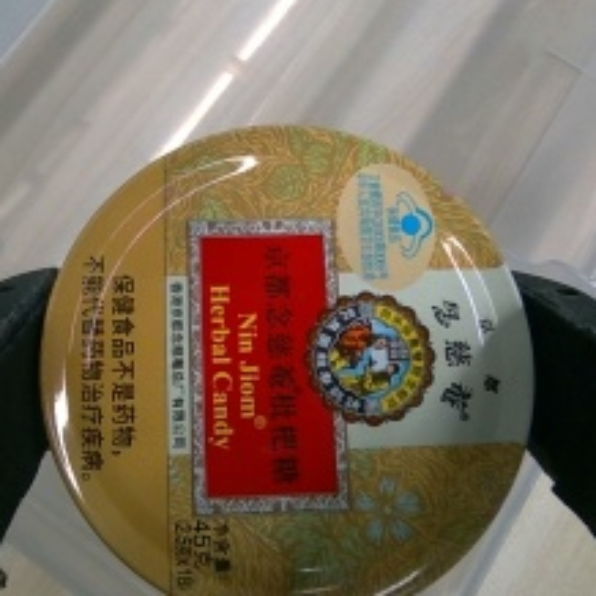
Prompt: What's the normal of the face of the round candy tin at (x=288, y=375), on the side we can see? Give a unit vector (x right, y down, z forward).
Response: (0.13, -0.09, -0.99)

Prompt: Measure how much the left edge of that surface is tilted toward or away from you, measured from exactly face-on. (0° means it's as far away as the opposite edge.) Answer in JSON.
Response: {"direction": "toward", "degrees": 7}

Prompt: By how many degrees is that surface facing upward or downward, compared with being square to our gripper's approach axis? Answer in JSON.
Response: {"direction": "up", "degrees": 26}

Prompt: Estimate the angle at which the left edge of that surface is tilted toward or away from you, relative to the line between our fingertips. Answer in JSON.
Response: {"direction": "toward", "degrees": 1}

